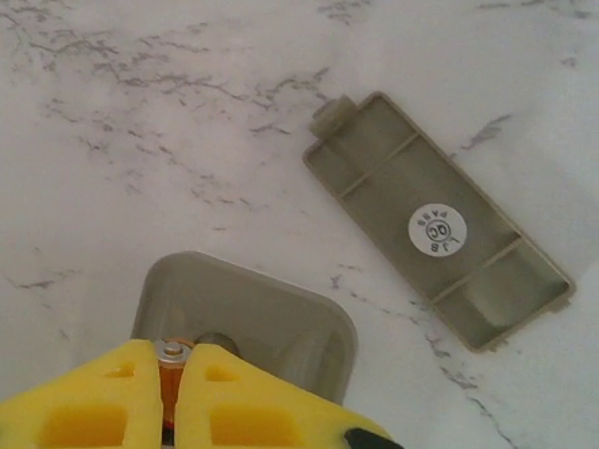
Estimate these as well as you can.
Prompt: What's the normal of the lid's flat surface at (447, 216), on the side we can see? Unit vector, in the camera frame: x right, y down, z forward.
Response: x=-0.22, y=0.01, z=-0.98

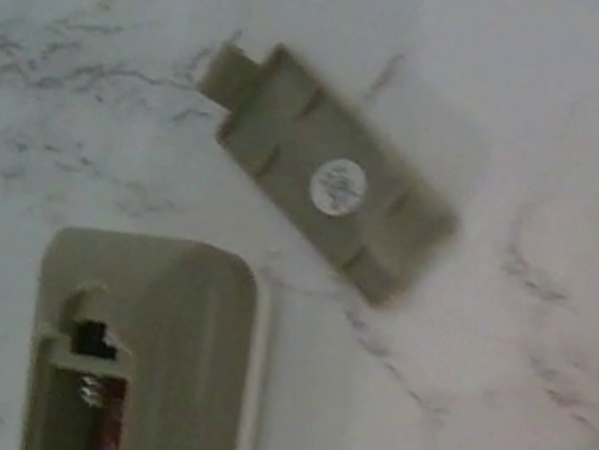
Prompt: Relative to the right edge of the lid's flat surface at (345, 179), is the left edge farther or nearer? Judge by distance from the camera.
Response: Farther.

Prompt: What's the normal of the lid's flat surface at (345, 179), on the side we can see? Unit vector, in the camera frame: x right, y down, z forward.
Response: x=-0.62, y=-0.25, z=-0.74

